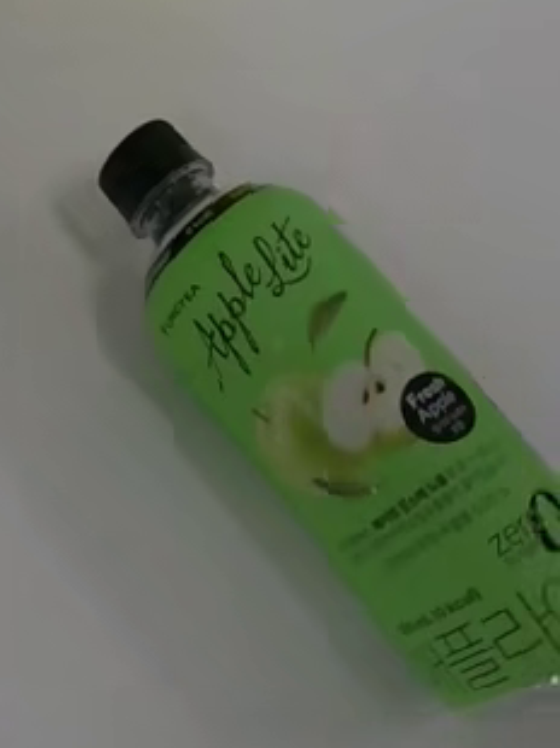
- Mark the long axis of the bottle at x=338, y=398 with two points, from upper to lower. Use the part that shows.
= x=139, y=129 and x=547, y=687
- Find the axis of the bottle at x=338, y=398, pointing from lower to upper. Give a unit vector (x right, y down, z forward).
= (-0.57, -0.80, 0.16)
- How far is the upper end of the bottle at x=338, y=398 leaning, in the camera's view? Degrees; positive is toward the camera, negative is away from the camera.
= -7
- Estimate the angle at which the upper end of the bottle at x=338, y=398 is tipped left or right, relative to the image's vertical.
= left by 36°
